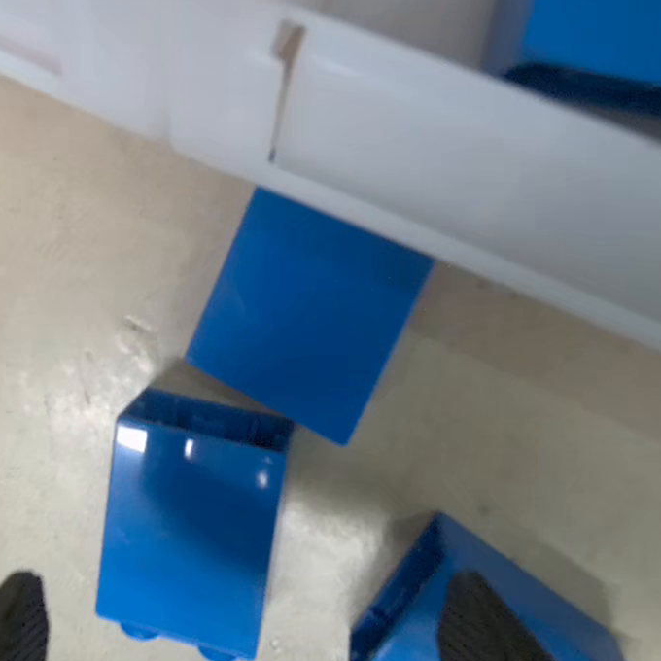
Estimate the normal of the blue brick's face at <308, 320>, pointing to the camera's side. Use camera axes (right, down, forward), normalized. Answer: x=-0.05, y=0.25, z=-0.97
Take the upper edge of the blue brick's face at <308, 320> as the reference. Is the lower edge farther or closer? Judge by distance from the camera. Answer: farther
